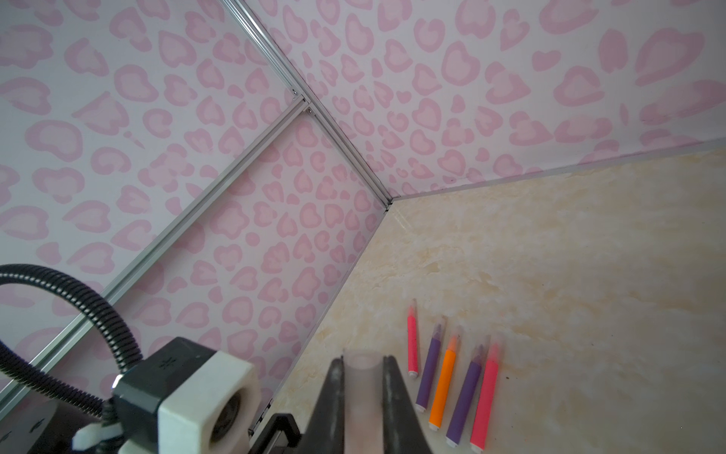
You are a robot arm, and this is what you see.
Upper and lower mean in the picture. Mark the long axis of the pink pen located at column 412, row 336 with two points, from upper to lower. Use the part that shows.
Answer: column 411, row 298 and column 413, row 378
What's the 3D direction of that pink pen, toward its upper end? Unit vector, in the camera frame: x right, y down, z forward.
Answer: x=0.14, y=-0.60, z=0.79
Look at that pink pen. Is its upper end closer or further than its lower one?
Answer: Further
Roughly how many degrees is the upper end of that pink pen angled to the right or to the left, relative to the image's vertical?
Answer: Left by 1 degree
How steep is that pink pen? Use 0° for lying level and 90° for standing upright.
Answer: 2 degrees
